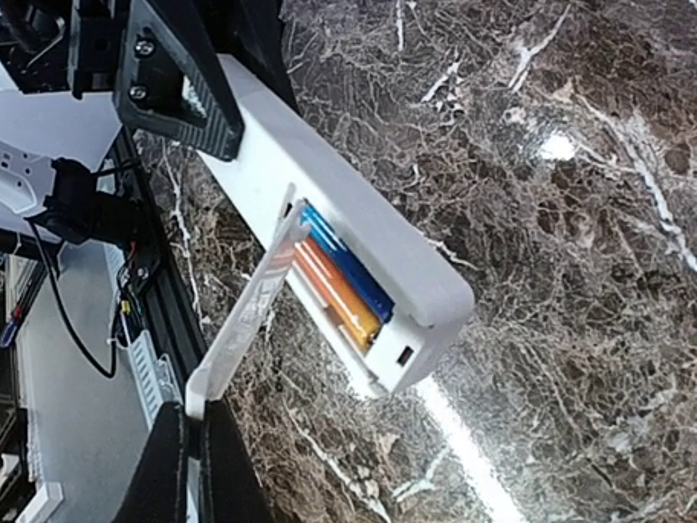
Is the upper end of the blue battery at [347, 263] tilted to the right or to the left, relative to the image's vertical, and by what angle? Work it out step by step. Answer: Ends: upper [302, 208]; lower [391, 318]
Result: left by 39°
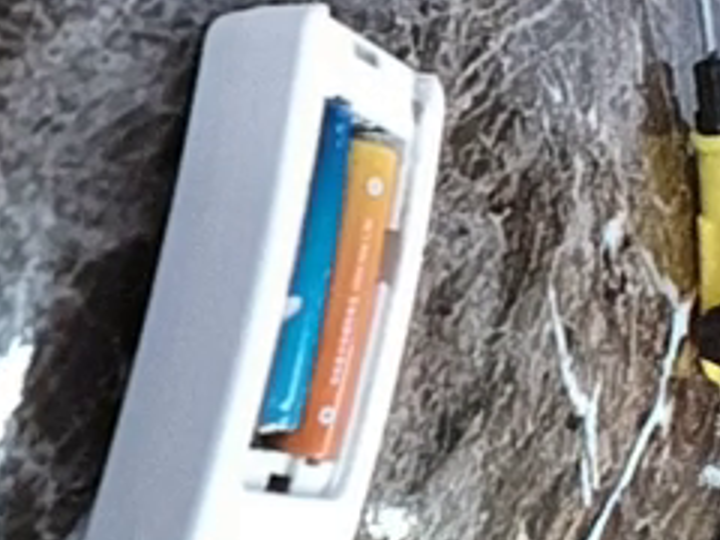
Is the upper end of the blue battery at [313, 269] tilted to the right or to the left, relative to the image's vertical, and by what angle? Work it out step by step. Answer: Ends: upper [341, 100]; lower [275, 436]
Result: right by 11°
